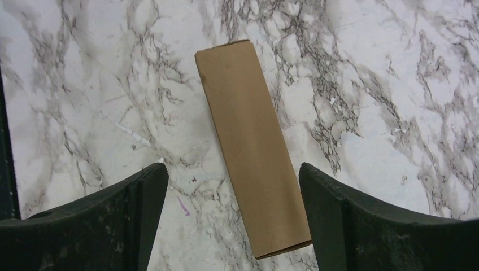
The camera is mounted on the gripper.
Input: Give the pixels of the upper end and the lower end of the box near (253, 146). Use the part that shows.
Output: (227, 42) and (280, 253)
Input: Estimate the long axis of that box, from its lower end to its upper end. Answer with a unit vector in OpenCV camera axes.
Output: x=-0.24, y=-0.97, z=0.10
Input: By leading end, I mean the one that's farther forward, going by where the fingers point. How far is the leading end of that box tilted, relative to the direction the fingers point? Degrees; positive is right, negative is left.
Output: -16
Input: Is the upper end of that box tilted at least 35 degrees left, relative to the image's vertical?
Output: no
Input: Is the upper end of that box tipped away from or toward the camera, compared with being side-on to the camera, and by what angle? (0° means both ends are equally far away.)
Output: 3 degrees away from the camera
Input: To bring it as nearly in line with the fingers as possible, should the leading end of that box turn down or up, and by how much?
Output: turn it 34 degrees down
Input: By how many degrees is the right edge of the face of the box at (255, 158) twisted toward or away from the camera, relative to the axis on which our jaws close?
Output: 0 degrees
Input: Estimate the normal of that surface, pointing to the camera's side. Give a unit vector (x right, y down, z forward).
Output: x=-0.01, y=-0.10, z=-0.99
